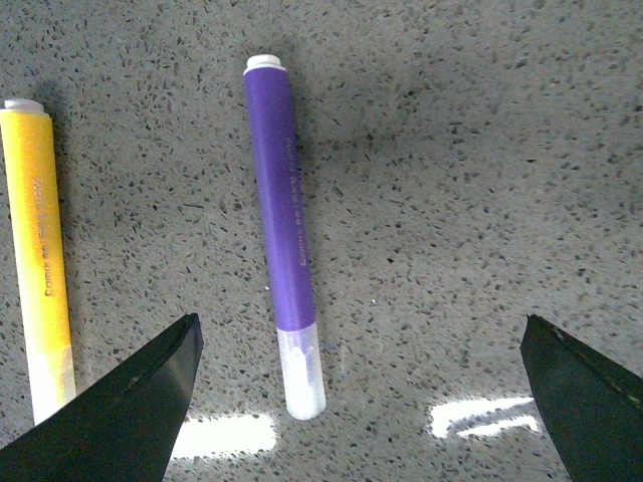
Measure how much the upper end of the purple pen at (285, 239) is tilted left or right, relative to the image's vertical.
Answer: Left by 7 degrees
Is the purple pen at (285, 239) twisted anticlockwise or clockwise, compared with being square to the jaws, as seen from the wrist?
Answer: Anticlockwise
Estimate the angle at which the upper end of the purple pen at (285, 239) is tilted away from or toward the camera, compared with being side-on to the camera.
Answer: Toward the camera by 5 degrees
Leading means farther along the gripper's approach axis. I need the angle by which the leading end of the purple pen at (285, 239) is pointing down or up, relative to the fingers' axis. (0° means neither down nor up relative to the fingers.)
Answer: Up by 66 degrees
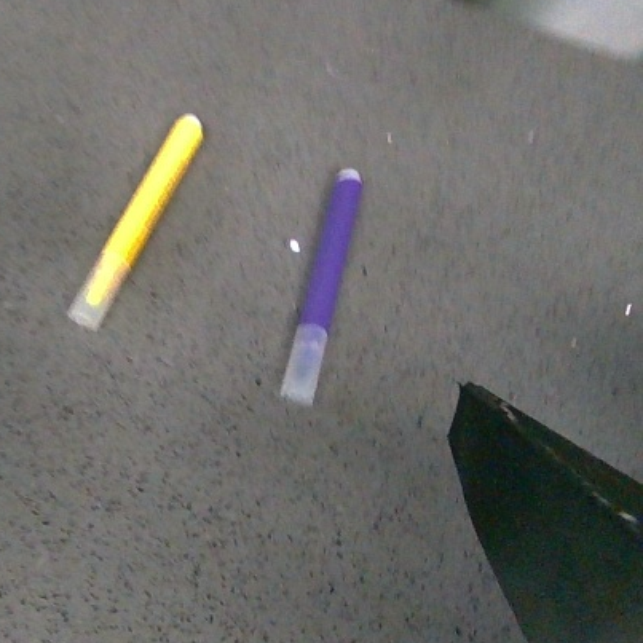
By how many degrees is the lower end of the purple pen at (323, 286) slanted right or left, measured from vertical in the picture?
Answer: Left by 14 degrees
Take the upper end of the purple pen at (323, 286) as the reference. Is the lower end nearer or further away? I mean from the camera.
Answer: Nearer
